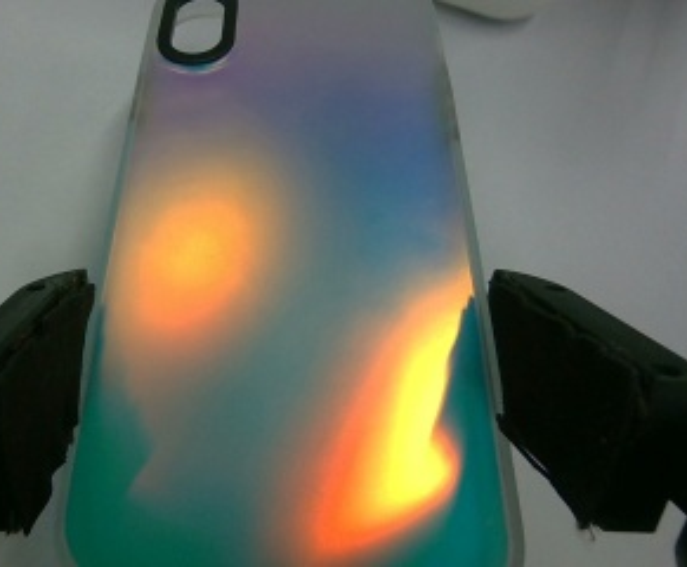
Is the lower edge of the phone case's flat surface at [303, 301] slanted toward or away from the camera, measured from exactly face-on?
toward

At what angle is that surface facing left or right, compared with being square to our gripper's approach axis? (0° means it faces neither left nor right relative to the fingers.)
2° left

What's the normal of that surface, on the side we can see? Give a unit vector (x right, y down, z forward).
(0.16, -0.38, -0.91)

